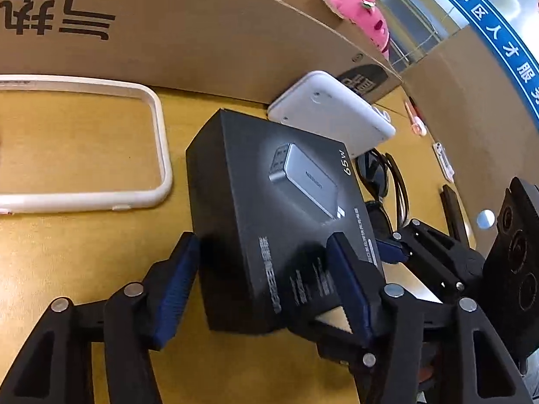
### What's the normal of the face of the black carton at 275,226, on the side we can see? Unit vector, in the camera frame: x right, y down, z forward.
x=0.55, y=-0.31, z=-0.77

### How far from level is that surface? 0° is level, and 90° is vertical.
5 degrees

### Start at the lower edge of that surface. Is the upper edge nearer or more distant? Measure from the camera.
More distant

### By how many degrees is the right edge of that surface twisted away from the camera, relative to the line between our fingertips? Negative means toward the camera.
31

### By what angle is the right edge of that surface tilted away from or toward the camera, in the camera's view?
36 degrees away

